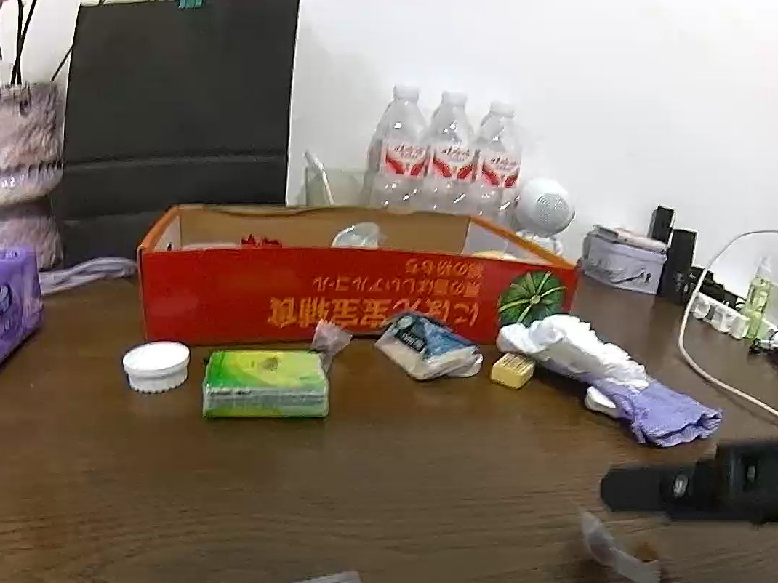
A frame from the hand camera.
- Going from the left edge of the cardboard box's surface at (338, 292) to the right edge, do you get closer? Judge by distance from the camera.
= nope
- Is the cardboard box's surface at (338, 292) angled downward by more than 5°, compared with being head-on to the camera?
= yep
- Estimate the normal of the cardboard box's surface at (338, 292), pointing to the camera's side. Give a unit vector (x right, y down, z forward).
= x=0.23, y=0.32, z=-0.92
